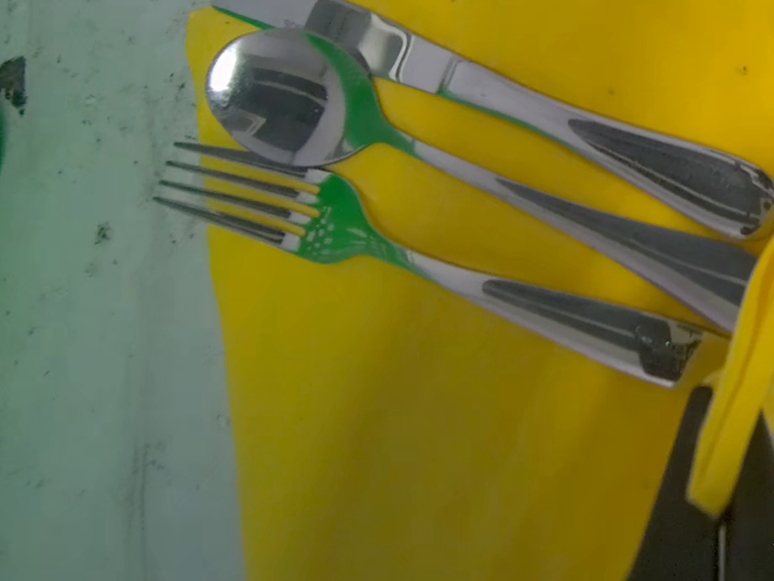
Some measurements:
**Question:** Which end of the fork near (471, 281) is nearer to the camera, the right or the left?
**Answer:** the right end

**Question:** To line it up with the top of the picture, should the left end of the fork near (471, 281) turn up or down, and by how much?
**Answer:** turn it down by 22°

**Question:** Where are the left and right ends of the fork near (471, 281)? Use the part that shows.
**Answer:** (165, 156) and (711, 378)

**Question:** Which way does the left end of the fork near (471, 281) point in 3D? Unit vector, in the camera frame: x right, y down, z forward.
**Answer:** x=-0.70, y=-0.36, z=0.62

